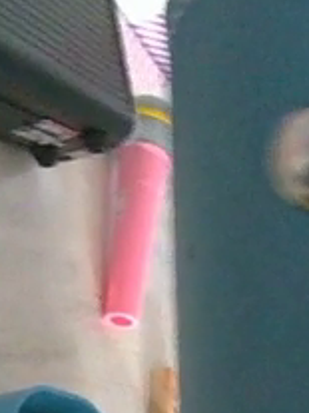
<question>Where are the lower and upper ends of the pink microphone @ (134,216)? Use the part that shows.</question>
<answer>(117,327) and (152,96)</answer>
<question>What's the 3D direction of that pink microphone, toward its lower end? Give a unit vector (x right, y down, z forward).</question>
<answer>x=-0.15, y=0.85, z=-0.50</answer>
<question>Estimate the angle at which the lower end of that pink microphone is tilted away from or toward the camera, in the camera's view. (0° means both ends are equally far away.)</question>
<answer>toward by 30°</answer>
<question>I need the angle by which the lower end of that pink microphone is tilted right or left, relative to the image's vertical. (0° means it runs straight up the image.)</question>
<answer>left by 9°</answer>
